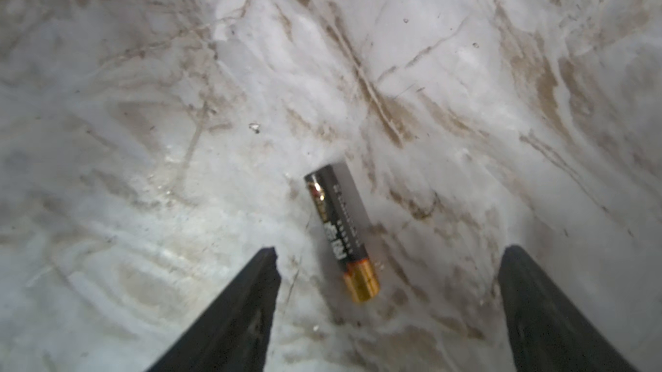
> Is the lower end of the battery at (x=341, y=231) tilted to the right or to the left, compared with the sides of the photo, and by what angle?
Right by 22 deg
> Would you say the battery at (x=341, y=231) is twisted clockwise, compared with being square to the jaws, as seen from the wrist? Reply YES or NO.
NO
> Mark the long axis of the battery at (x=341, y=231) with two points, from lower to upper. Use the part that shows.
(x=369, y=299) and (x=316, y=170)
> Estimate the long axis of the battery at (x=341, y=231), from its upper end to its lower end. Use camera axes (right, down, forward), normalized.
x=0.43, y=0.90, z=0.02
